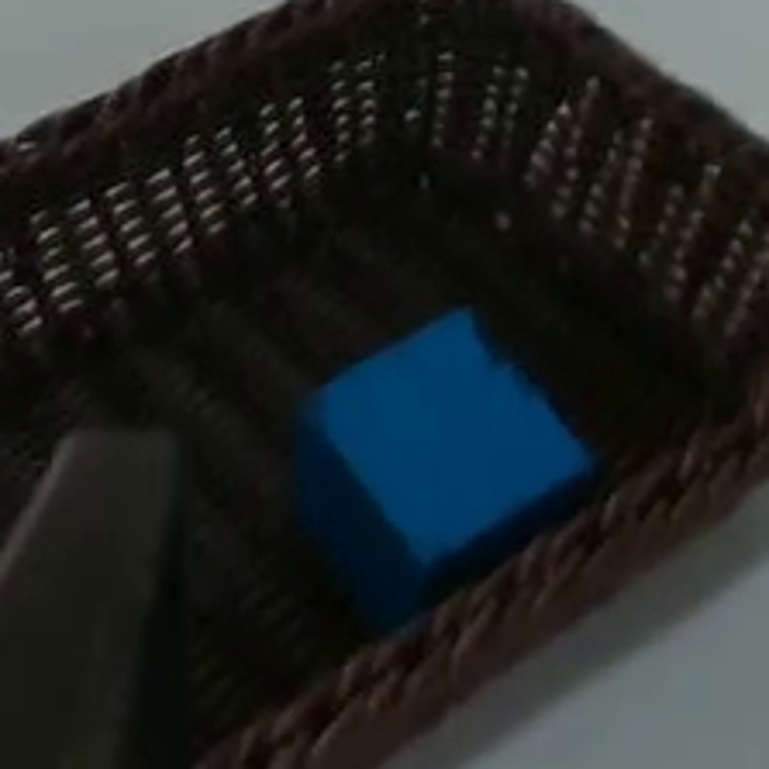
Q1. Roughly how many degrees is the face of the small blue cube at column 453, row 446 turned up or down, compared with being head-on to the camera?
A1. up by 35°

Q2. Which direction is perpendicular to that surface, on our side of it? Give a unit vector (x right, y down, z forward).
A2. x=0.06, y=-0.59, z=-0.81

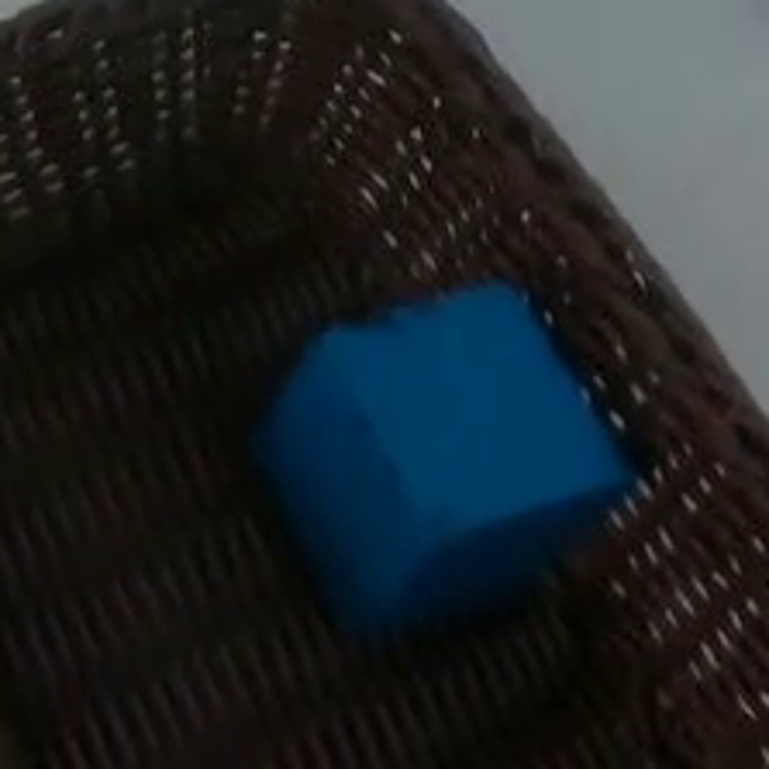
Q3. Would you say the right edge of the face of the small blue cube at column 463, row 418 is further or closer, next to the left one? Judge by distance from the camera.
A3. further

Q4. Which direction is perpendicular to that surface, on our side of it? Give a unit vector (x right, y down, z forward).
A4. x=0.28, y=-0.45, z=-0.84

